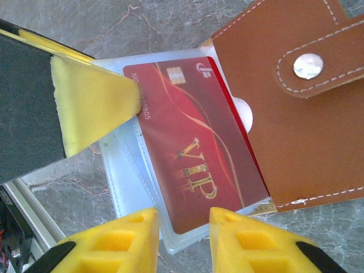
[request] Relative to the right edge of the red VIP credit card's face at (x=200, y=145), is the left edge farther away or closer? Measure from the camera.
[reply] Closer.
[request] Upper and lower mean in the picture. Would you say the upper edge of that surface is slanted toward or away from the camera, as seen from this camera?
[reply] Away from the camera.
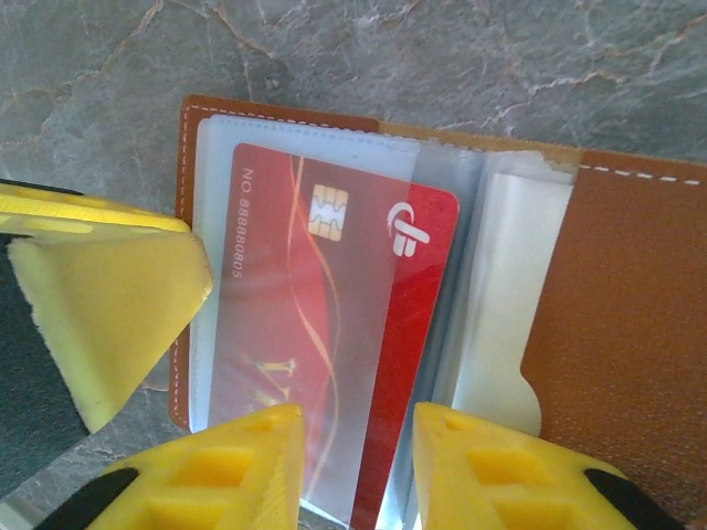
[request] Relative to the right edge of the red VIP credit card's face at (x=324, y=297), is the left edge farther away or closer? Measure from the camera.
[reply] Farther away.
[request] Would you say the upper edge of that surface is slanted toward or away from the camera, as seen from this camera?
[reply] Toward the camera.
